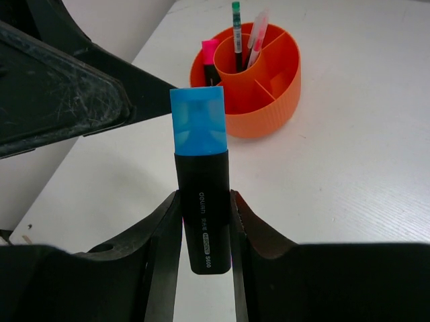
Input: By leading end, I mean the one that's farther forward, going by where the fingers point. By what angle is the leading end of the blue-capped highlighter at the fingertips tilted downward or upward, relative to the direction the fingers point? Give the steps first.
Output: Ends: upper (198, 87); lower (209, 274)
Axis, lower to upper (right, down, forward): (-0.04, -0.96, -0.28)
Fingers: (0.00, -0.76, 0.65)
Result: Upward by 57°
